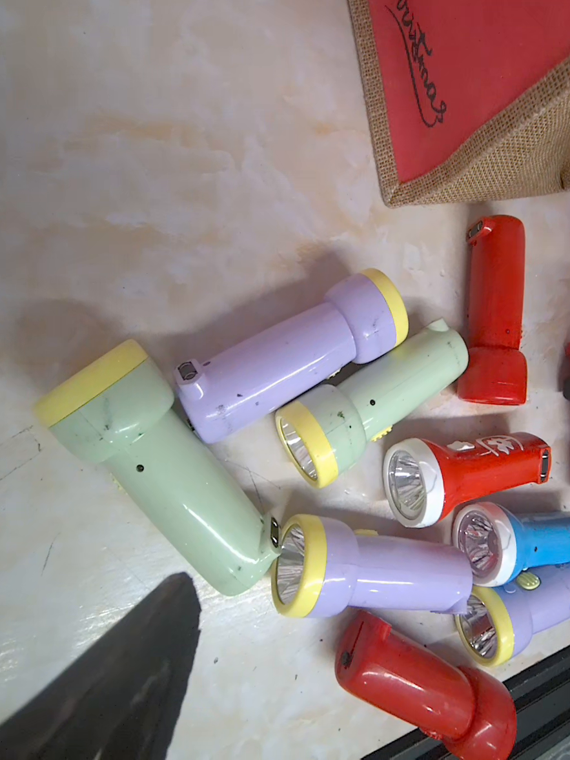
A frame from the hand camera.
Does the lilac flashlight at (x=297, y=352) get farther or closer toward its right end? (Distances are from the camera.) Farther
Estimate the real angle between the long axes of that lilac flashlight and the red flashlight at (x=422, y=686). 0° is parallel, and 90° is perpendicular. 64°
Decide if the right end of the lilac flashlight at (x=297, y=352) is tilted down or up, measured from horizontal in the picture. Up
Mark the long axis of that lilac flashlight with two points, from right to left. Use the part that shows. (x=398, y=292) and (x=188, y=418)
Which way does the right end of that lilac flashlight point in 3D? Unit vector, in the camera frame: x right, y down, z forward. x=0.85, y=-0.50, z=0.17
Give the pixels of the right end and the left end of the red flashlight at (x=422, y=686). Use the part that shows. (x=516, y=735) and (x=340, y=643)
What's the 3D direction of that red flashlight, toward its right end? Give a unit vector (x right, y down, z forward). x=0.81, y=0.57, z=0.16
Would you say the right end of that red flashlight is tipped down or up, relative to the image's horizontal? Down
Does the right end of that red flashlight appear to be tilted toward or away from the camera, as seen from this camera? Away
